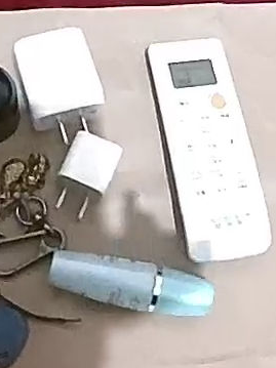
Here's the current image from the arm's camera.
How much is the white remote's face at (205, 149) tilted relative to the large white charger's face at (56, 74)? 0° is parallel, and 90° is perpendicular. 7 degrees
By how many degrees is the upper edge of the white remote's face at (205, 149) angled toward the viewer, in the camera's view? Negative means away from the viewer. -25
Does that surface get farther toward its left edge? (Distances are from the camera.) no
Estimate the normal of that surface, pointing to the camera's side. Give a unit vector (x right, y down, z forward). x=0.07, y=-0.36, z=-0.93
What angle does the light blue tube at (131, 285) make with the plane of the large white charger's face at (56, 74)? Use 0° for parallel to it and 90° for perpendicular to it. 0 degrees
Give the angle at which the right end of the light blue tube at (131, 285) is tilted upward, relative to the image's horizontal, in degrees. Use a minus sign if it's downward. -11
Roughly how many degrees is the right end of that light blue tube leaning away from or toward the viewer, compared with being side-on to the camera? 5 degrees away
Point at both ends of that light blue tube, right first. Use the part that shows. (213, 300) and (48, 268)
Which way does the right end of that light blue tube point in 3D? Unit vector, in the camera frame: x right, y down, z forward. x=0.98, y=0.20, z=0.06
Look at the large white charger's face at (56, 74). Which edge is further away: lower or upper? upper
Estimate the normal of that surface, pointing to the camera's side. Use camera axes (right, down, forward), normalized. x=0.12, y=-0.24, z=-0.96
